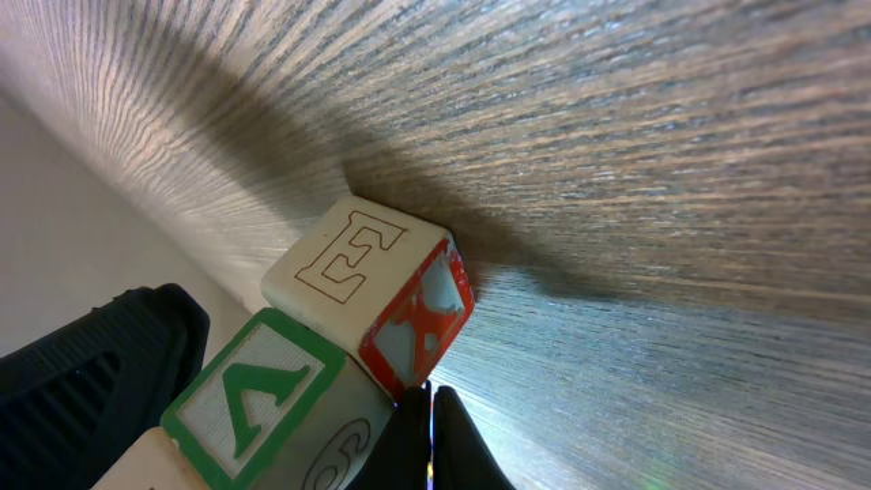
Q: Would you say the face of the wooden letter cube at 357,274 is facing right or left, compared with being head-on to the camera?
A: Left.
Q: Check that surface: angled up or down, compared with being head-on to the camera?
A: Up.
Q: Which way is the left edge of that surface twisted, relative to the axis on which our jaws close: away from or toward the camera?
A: Away.
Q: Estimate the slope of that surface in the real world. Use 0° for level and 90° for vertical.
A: 89 degrees.
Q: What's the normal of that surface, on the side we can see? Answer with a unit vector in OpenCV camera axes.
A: x=-0.23, y=-0.62, z=-0.75
